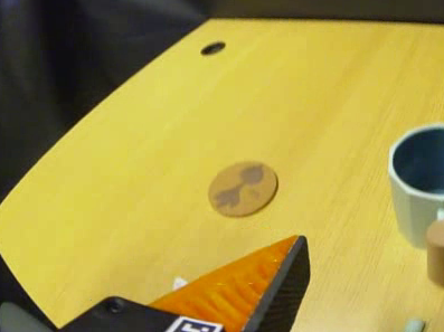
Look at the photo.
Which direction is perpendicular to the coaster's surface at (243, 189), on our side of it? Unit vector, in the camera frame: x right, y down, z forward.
x=-0.38, y=-0.63, z=-0.68
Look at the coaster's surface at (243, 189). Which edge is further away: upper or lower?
The upper edge
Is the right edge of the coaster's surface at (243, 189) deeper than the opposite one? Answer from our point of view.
No
